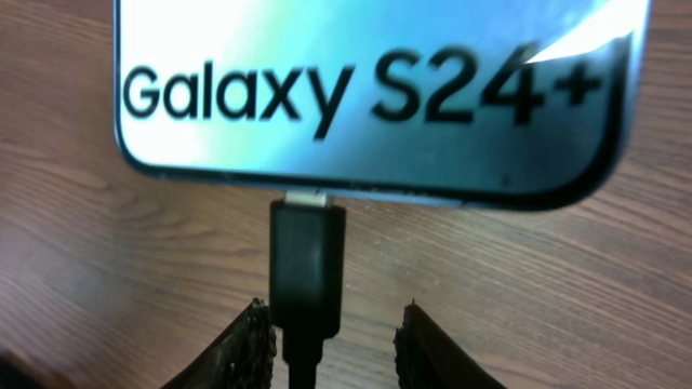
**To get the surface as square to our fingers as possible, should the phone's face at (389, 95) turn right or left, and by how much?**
turn it right by 22 deg

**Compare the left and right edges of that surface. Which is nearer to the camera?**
right

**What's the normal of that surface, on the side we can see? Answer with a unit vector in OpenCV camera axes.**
(-0.34, 0.04, -0.94)

